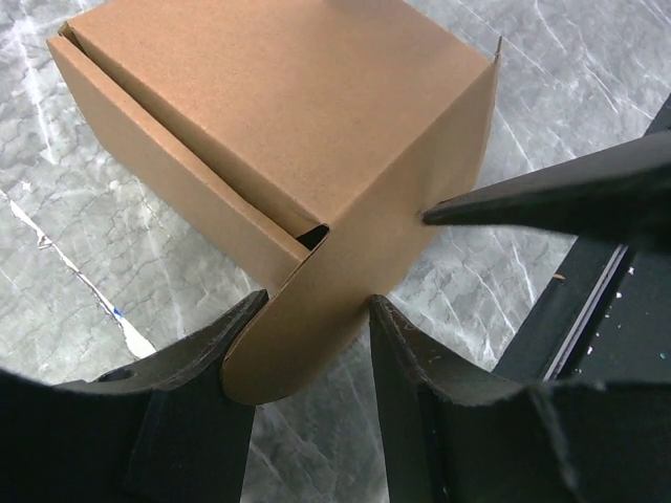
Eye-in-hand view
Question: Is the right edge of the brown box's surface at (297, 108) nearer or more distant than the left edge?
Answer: more distant

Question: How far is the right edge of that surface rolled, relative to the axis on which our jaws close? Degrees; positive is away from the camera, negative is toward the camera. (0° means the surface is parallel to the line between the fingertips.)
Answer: 11

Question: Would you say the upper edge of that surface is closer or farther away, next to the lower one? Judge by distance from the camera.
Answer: farther away

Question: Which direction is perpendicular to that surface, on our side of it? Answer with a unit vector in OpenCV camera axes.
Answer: [0.19, -0.43, -0.88]

